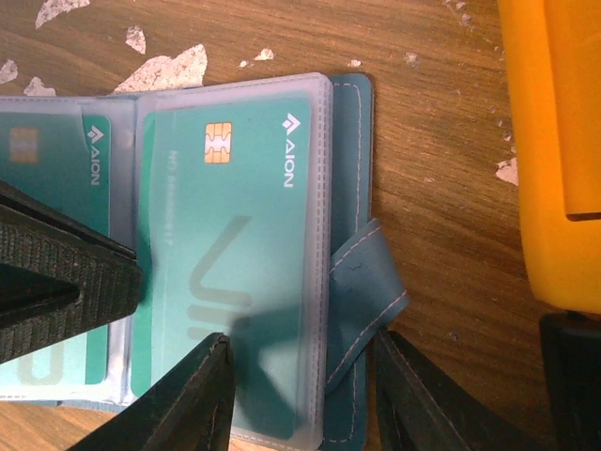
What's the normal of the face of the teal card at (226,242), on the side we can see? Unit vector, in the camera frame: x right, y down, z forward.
(-0.31, -0.05, -0.95)
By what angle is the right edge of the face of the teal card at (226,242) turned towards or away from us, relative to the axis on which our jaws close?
Towards us by 18 degrees.
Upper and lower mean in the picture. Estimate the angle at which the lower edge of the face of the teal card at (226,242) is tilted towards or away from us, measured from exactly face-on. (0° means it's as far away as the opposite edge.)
0 degrees.
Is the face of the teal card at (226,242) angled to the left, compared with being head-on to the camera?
Yep.
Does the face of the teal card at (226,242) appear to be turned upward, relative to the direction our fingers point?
Yep.
